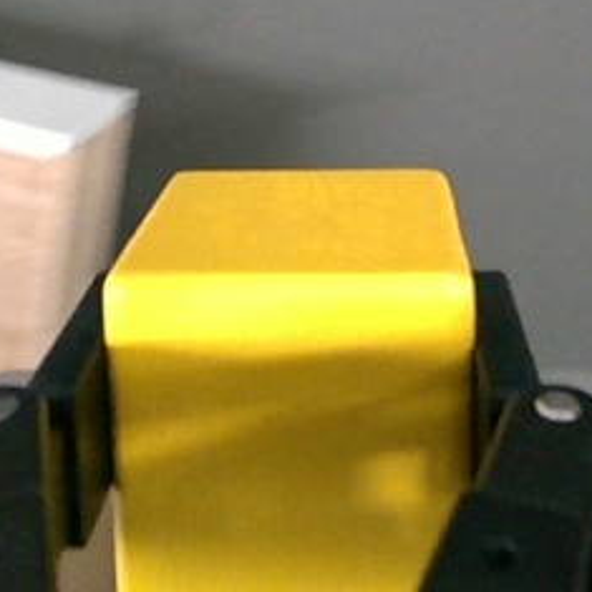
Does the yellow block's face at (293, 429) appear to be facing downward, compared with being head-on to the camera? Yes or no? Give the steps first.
Normal (right, down, forward): [-0.03, 0.34, -0.94]
Result: yes
